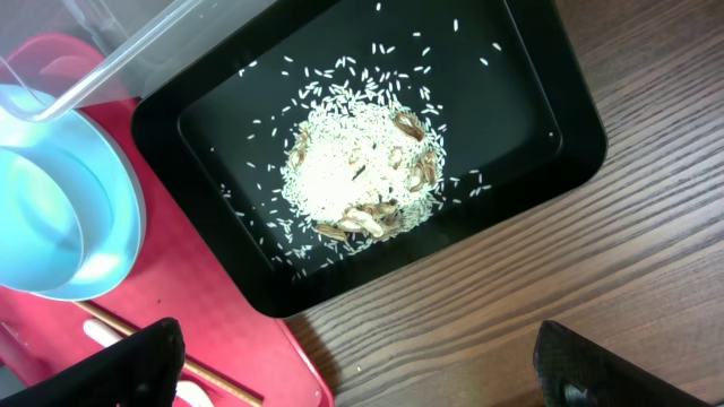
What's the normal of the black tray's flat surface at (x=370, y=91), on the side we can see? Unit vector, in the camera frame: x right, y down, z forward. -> (-0.10, 0.32, -0.94)
